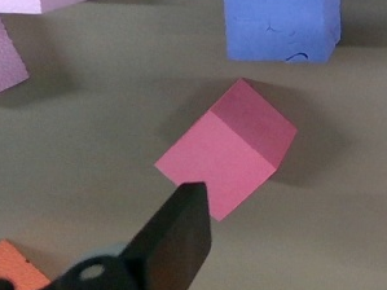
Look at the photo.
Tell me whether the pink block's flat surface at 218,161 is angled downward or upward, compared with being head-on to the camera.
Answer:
down
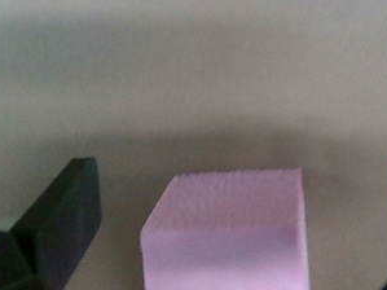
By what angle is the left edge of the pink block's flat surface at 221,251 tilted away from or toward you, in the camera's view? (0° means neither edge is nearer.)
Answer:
4 degrees away
